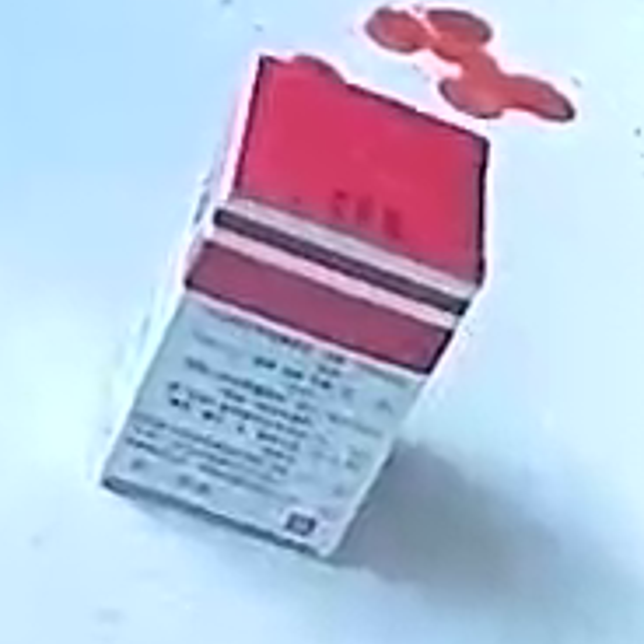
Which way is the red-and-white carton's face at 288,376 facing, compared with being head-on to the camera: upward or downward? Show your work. Normal (right, down, forward): [-0.09, 0.59, -0.80]
Result: Down
